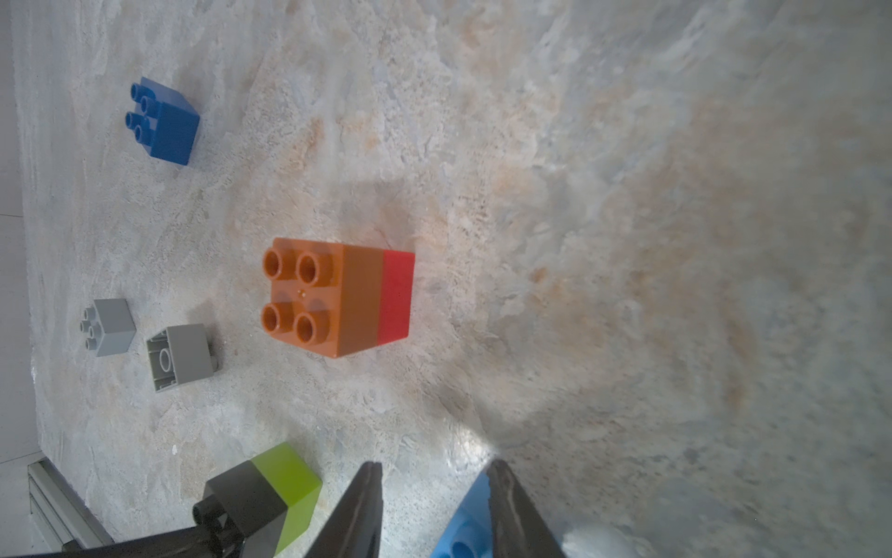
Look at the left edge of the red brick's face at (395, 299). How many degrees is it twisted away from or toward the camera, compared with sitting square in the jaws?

toward by 61 degrees

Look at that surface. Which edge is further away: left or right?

right

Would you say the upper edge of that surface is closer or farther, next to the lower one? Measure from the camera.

closer

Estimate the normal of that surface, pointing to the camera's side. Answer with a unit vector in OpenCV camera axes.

[0.89, 0.13, -0.43]

